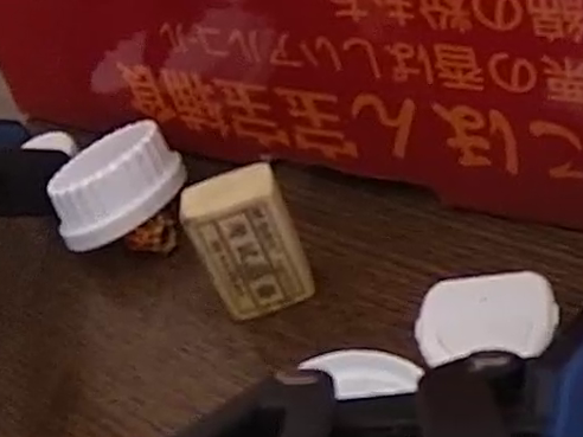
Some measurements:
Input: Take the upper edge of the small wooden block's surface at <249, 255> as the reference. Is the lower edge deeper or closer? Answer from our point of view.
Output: Deeper
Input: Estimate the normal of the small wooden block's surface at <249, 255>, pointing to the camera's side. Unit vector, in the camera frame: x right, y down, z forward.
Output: x=0.06, y=0.59, z=-0.81
